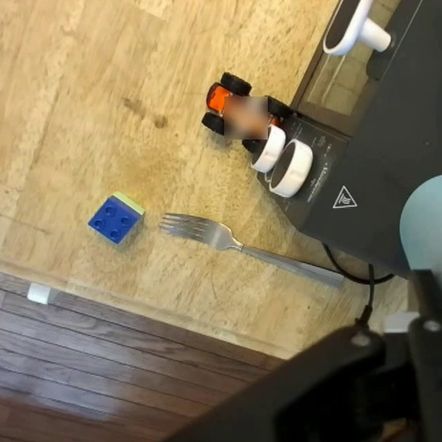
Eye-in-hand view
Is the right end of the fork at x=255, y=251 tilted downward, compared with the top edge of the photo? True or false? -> true
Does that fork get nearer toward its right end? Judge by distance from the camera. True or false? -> false
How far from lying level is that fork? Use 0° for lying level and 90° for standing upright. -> 0 degrees
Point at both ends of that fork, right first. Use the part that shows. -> x=342, y=284 and x=163, y=215
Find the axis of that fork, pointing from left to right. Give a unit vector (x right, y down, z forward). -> x=0.93, y=0.37, z=0.08
